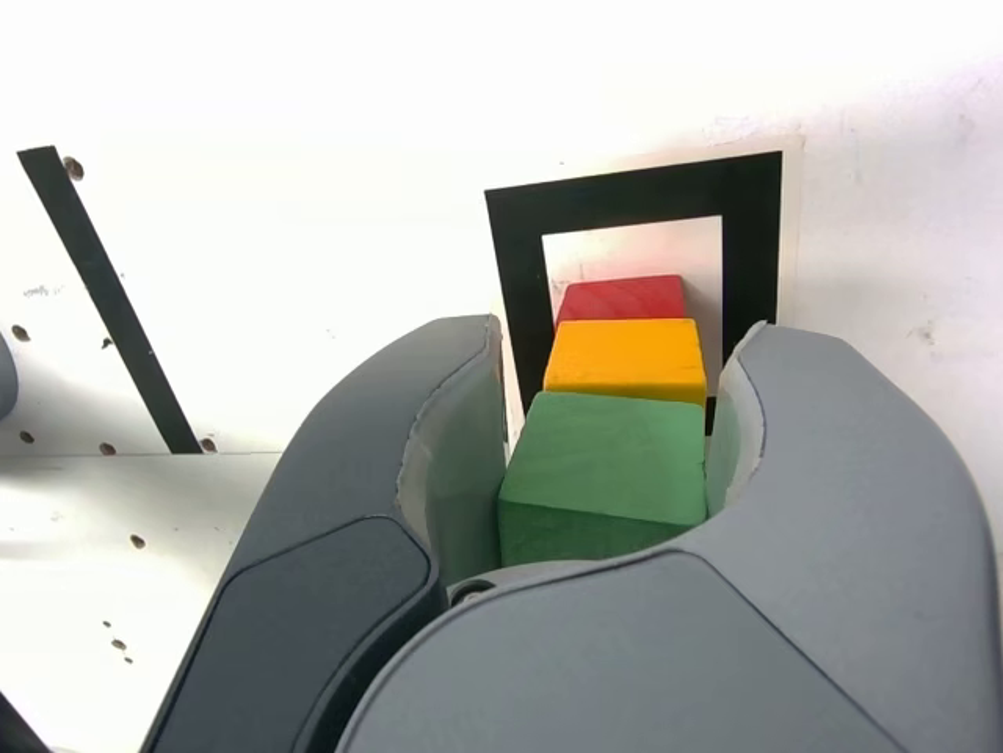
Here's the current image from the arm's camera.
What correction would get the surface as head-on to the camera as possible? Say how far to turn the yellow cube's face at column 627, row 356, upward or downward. Turn it down by 59 degrees.
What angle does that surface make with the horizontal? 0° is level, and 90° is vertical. 86 degrees.
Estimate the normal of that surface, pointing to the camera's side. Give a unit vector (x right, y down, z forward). x=-0.16, y=-0.84, z=-0.52
